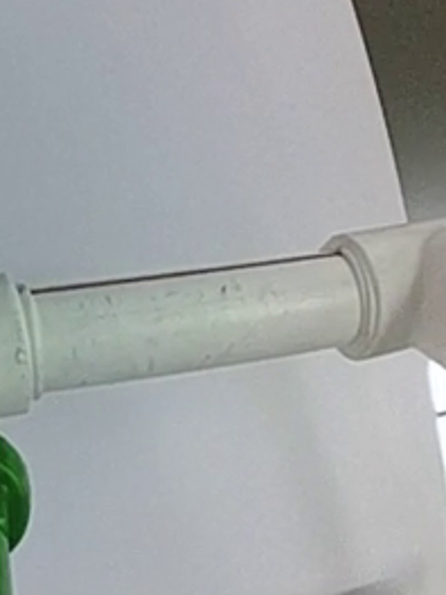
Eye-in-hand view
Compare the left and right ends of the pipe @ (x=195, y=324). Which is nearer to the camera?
left
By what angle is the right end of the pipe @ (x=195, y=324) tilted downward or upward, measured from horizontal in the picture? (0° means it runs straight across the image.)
9° up
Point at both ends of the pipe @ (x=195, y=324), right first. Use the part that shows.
(x=359, y=298) and (x=30, y=348)
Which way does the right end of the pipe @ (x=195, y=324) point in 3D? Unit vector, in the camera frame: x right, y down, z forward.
[0.87, -0.12, 0.47]
